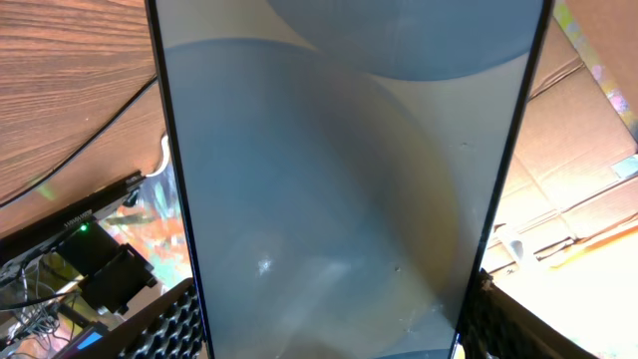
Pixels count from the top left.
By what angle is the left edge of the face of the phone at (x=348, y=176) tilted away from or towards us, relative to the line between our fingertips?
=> Towards by 1°
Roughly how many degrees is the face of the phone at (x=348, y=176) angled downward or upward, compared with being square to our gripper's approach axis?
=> Up by 3°
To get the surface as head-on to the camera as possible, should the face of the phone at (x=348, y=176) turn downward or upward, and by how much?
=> Turn it up by 22°
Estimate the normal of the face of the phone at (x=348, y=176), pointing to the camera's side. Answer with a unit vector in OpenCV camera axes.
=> x=0.01, y=0.39, z=-0.92
